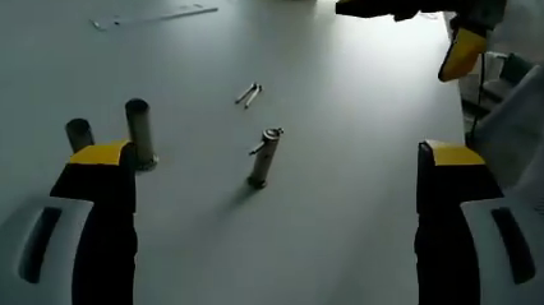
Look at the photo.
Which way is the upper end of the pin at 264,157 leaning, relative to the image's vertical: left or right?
right
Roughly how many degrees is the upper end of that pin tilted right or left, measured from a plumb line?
right by 1 degree
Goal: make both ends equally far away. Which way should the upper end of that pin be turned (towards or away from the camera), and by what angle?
turn it away from the camera by 47 degrees
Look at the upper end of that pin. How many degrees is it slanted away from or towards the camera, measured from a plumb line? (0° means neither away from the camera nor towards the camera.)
away by 1 degree
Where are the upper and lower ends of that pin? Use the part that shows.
274,126 and 253,188
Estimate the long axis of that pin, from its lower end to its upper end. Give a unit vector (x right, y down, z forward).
x=0.23, y=-0.67, z=-0.70
